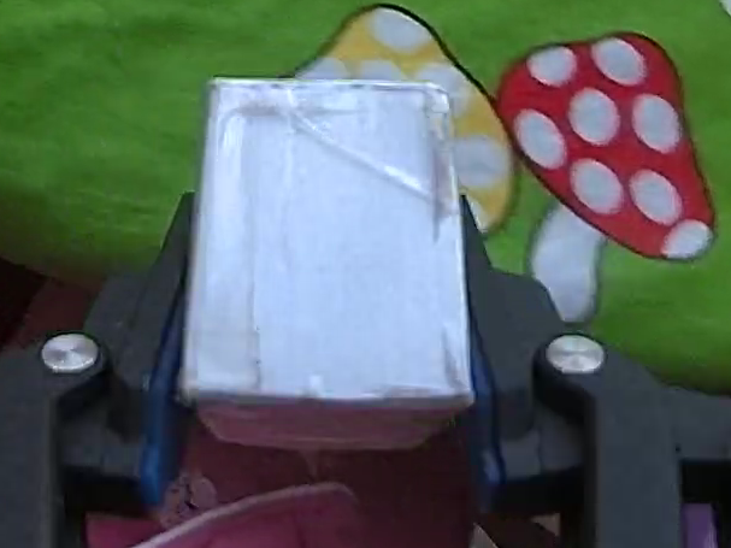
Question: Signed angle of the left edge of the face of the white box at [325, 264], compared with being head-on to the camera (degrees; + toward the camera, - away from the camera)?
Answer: 1

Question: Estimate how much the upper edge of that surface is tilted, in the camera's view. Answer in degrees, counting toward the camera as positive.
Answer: -20

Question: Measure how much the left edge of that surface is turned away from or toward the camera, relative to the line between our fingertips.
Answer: 1° toward the camera

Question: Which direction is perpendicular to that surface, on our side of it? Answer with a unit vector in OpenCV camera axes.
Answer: (0.06, -0.33, -0.94)

